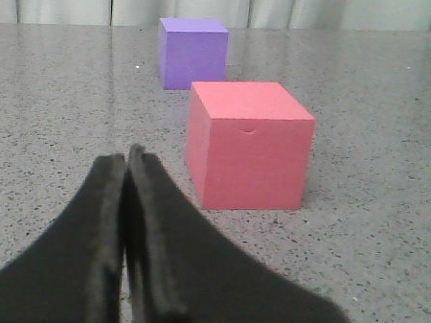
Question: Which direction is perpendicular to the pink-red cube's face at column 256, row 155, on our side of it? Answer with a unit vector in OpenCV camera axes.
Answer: x=0.15, y=0.48, z=-0.87

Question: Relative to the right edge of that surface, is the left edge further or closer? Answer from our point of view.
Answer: Closer.

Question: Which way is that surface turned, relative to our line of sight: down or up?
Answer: Down.

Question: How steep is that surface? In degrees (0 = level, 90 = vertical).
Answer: 89 deg.

